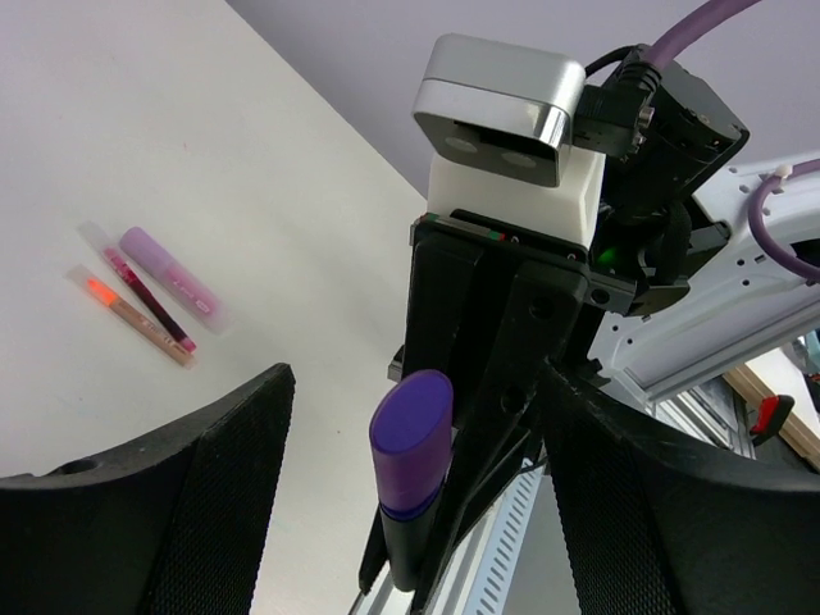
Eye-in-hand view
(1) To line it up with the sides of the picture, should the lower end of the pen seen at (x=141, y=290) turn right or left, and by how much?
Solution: turn it 40 degrees left
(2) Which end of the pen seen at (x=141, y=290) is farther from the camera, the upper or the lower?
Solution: upper
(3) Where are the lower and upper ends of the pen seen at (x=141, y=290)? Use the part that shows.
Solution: (x=192, y=352) and (x=85, y=223)
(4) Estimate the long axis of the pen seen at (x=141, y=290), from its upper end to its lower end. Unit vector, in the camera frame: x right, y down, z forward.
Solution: x=0.67, y=0.74, z=-0.10
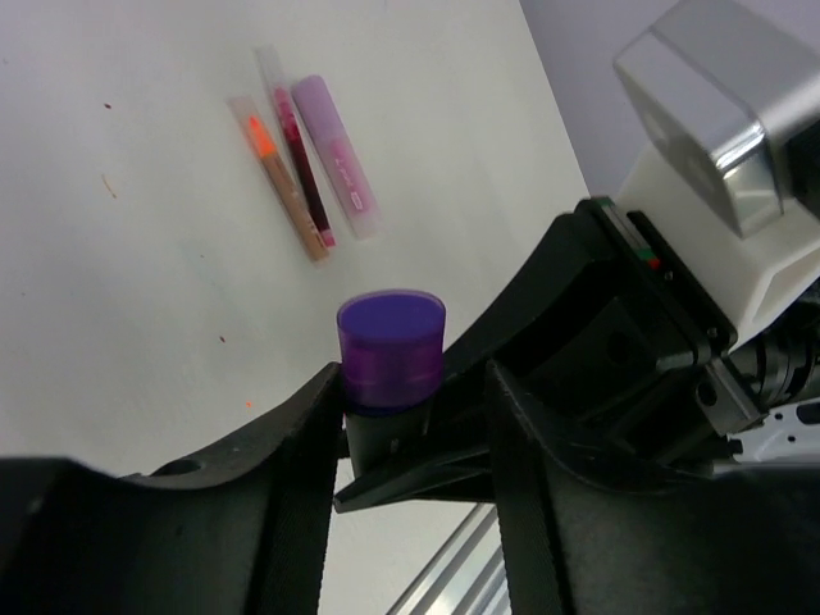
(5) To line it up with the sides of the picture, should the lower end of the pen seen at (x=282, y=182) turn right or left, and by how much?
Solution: turn it 27 degrees left
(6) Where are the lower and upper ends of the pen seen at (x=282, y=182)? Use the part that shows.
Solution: (x=322, y=258) and (x=238, y=97)
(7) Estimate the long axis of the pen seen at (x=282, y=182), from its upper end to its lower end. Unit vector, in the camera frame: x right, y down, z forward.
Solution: x=0.44, y=0.88, z=0.16
